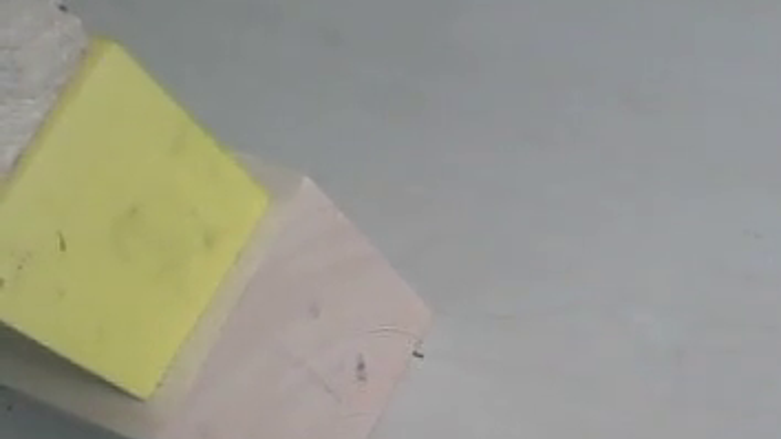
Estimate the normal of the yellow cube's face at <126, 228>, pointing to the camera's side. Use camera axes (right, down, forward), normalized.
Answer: (0.77, 0.25, -0.59)
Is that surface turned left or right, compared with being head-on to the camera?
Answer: right
